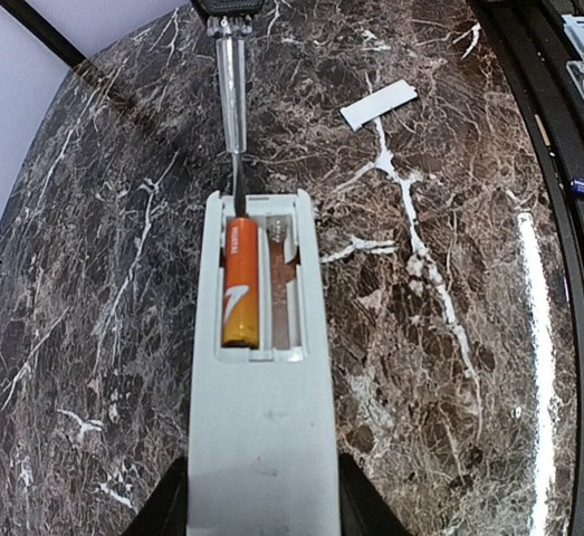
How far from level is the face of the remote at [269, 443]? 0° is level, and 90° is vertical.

27 degrees.

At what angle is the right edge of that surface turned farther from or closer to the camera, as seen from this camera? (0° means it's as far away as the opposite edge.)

0 degrees.

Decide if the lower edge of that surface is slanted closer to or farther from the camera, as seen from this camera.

Closer.

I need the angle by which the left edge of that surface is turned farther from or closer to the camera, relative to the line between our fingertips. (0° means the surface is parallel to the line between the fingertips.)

Farther by 1 degree.

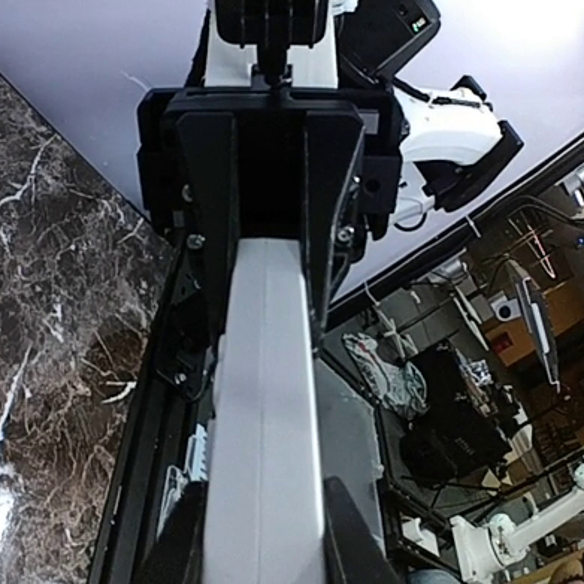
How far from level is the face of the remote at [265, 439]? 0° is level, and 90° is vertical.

49 degrees.

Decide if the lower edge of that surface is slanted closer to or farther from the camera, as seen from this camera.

Closer.

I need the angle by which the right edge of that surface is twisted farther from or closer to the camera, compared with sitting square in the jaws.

Farther by 2 degrees.

